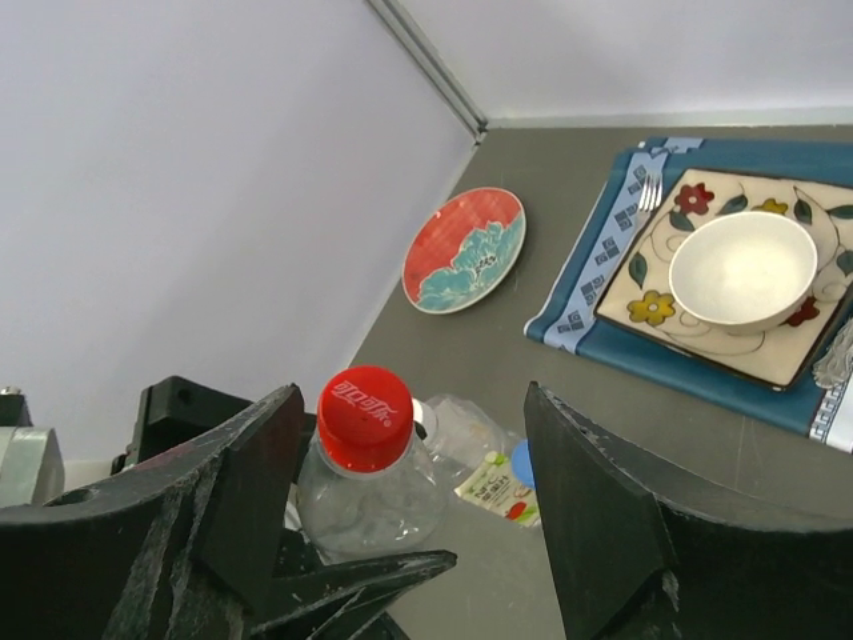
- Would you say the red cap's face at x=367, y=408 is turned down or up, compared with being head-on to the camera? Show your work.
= Normal (right, down, forward): (0.04, -0.65, -0.76)
Result: up
